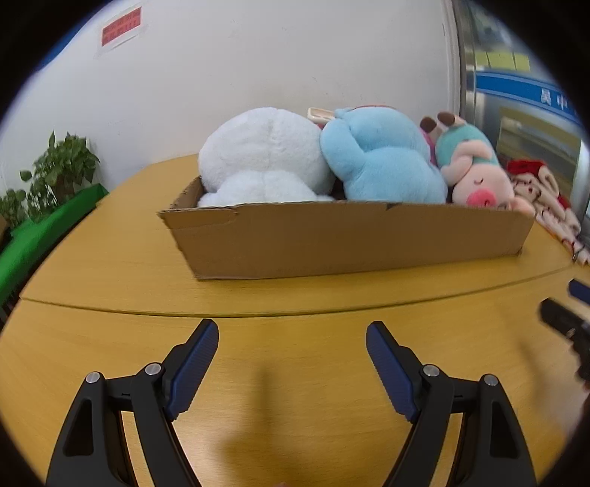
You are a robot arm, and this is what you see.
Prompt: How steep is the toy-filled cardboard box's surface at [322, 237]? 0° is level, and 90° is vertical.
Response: 81°

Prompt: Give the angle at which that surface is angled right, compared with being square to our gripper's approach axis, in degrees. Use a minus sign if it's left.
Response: 3

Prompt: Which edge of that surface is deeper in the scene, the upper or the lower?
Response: the lower edge

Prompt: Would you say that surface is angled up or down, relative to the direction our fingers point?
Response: down

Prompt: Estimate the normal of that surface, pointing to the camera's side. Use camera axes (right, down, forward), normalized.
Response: [0.05, 0.71, -0.70]

